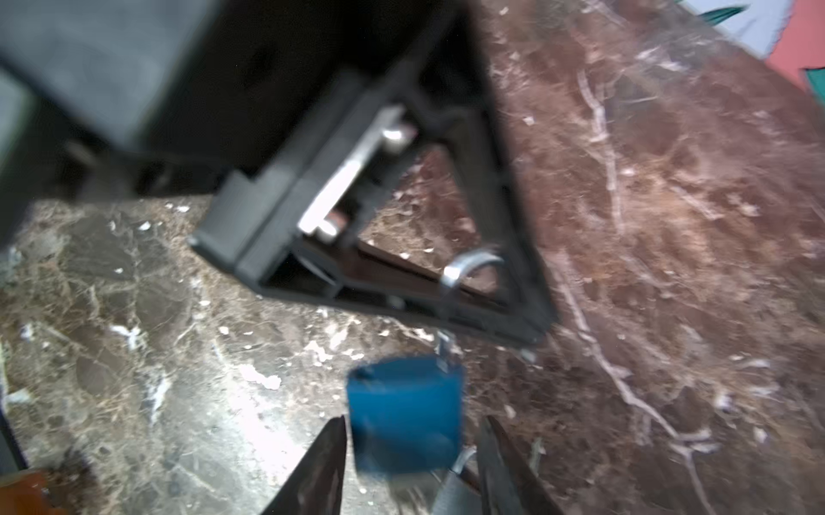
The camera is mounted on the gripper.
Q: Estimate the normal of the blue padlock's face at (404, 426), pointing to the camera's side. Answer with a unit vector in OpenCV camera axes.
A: (0.08, 0.11, -0.99)
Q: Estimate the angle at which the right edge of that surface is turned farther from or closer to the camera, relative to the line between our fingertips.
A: 3 deg farther
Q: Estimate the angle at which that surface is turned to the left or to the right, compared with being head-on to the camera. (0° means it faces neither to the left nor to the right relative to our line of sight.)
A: 4 deg right
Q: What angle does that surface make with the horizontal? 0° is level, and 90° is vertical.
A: 25 deg
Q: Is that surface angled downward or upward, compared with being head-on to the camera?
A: Down
